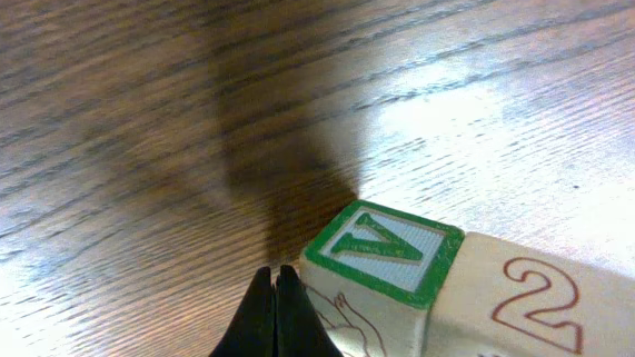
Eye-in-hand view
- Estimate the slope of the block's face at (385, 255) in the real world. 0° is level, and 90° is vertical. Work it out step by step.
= Normal (right, down, forward): (-0.02, -0.83, -0.56)
Up: (0.40, 0.43, -0.81)
Result: 85 degrees
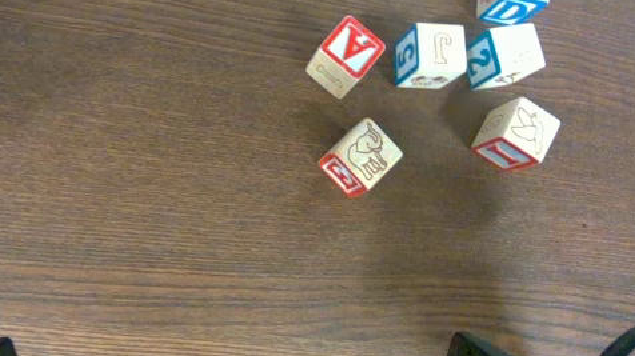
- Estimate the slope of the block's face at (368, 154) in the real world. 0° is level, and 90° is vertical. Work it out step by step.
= Normal (right, down, forward): (0.28, -0.21, -0.94)
Up: (0.29, -0.21, -0.93)
Result: 1 degree
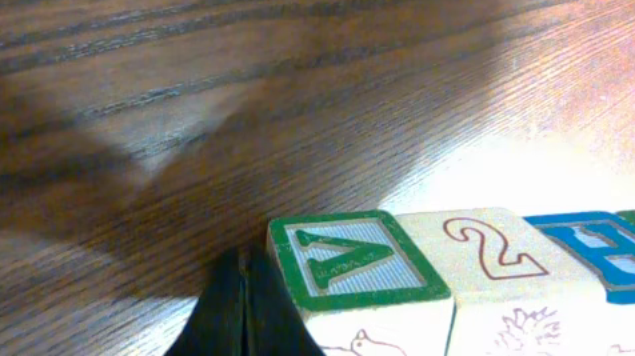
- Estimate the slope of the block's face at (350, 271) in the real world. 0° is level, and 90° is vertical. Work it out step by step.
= Normal (right, down, forward): (0.09, -0.88, -0.46)
Up: (0.70, 0.36, -0.61)
Result: 88 degrees
